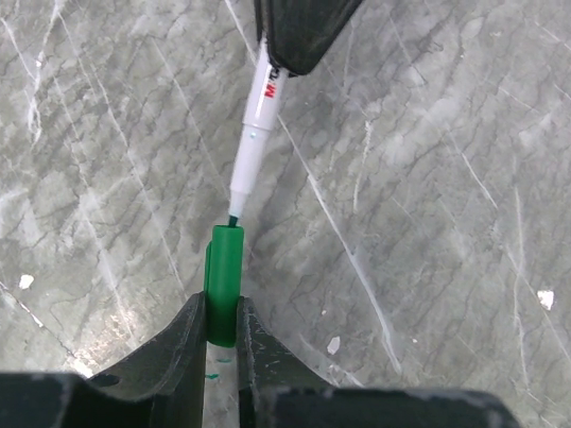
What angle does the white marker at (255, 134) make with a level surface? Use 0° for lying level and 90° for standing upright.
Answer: 30 degrees
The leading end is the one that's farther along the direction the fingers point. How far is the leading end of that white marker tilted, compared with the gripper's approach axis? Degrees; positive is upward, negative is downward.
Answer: 63
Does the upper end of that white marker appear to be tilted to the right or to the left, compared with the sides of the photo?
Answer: right
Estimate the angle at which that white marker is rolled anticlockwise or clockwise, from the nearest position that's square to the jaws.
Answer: clockwise by 16 degrees
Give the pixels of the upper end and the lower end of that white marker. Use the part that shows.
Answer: (280, 42) and (232, 217)
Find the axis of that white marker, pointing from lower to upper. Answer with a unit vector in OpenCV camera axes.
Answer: x=0.29, y=-0.92, z=-0.26
